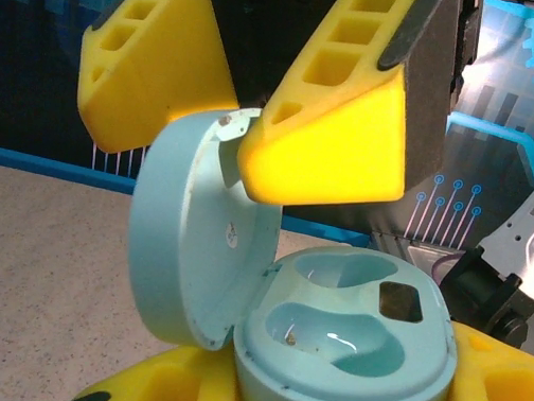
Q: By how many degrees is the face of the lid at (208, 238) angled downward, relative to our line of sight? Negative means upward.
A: 3
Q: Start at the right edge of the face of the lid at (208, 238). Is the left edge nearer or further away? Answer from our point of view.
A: nearer
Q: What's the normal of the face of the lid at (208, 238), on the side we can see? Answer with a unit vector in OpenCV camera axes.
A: (0.97, 0.00, -0.25)
